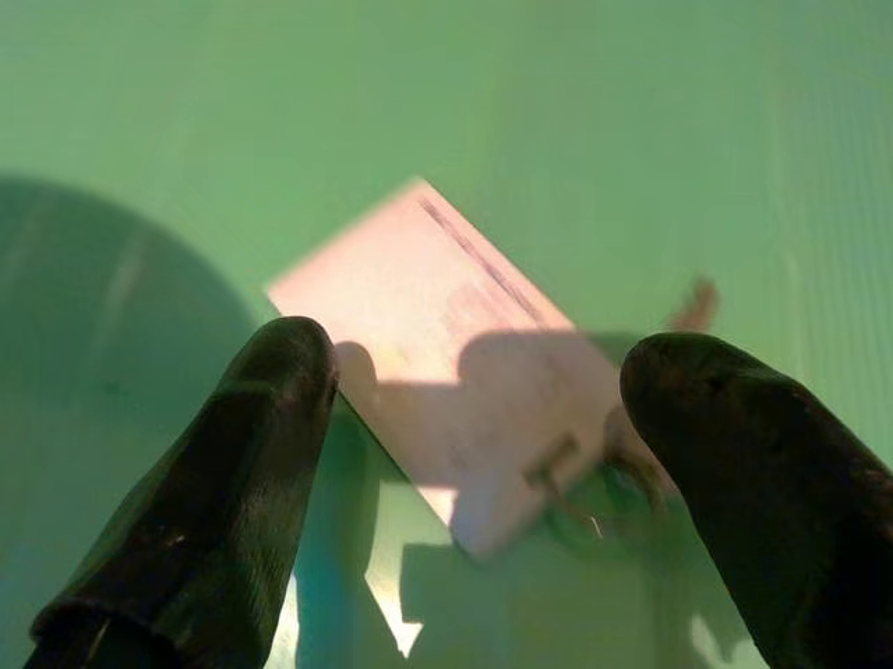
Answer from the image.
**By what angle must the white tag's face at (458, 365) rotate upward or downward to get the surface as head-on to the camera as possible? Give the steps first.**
Normal (right, down, forward): [-0.08, -0.47, -0.88]
Result: turn it 25° down

